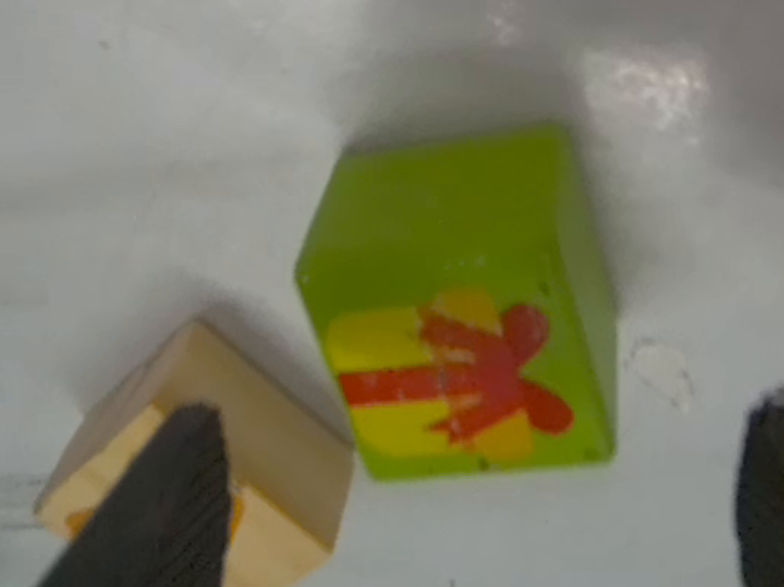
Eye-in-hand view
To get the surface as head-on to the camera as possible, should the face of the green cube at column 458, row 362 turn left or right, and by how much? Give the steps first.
Normal (right, down, forward): (-0.20, 0.66, -0.73)
Result: Turn it 12 degrees right.

